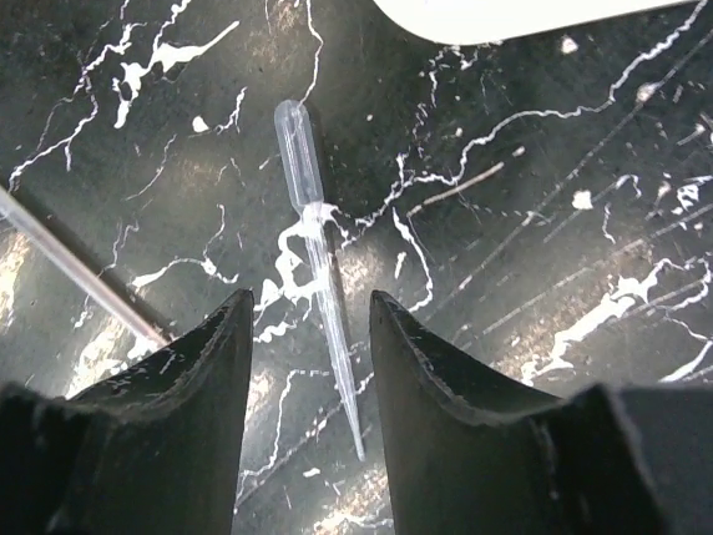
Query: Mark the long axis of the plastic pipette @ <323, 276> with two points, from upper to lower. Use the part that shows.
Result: <288, 100> and <360, 460>
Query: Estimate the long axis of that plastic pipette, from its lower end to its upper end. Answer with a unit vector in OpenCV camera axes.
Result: x=-0.16, y=-0.92, z=-0.36
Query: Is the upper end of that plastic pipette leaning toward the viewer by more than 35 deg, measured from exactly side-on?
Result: no
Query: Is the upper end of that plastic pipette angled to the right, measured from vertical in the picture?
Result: no
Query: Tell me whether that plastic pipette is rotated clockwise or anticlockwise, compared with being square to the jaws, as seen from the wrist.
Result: anticlockwise
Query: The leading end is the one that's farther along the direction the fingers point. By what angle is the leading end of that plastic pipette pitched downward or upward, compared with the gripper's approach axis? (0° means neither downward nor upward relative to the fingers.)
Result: upward by 58 deg
